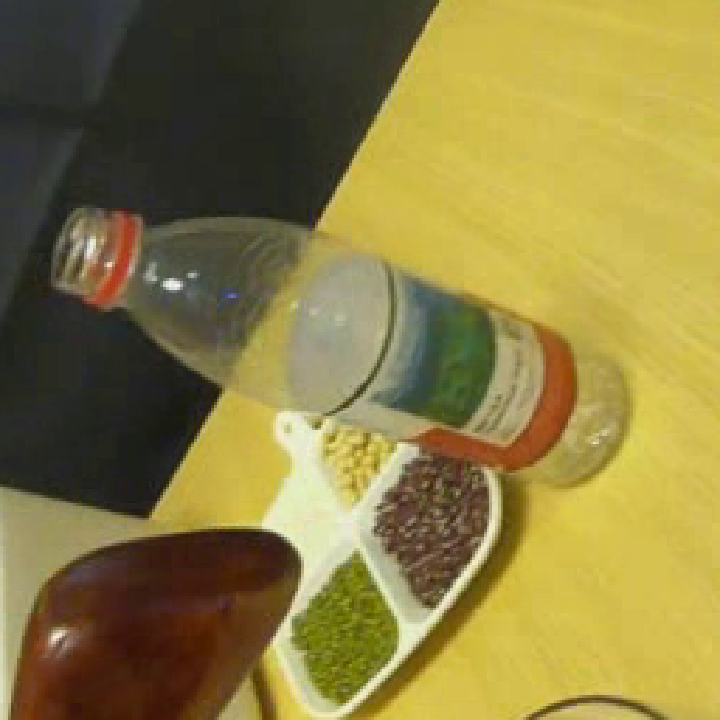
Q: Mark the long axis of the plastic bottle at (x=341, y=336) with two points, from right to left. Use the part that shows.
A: (x=620, y=442) and (x=54, y=242)
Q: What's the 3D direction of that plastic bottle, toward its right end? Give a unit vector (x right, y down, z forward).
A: [0.86, 0.33, 0.39]
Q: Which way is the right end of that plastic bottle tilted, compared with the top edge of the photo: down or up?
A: down
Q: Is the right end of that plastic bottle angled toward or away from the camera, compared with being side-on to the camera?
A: away
